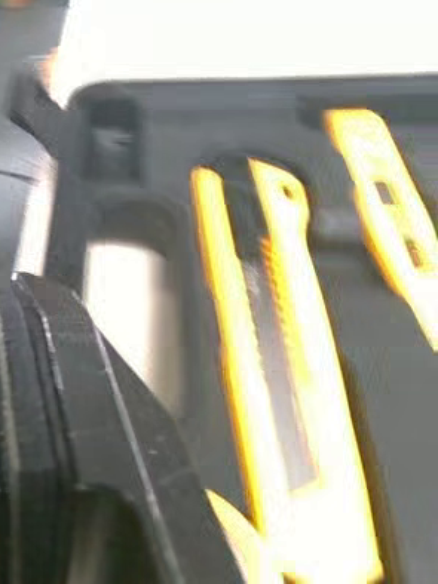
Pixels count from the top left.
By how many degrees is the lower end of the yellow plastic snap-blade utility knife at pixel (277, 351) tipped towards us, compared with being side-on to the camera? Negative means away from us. 36
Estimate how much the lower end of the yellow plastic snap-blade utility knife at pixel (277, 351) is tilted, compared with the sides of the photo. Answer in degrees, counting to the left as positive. -12
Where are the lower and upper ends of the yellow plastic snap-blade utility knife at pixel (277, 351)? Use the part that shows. (327, 583) and (234, 156)
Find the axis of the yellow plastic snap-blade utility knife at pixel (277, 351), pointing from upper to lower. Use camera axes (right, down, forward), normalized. [0.09, 0.78, -0.62]
